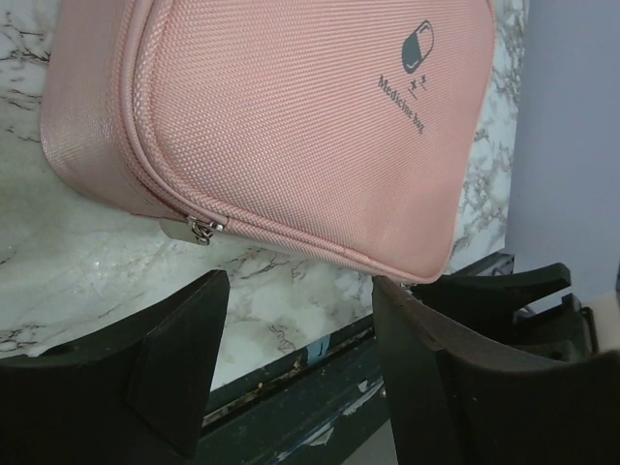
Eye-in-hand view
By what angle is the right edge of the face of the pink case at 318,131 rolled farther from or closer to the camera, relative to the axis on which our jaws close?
46 degrees farther from the camera
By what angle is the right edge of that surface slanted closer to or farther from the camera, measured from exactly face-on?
47 degrees farther from the camera
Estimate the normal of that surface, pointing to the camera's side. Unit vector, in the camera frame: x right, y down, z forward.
[0.71, 0.19, -0.67]
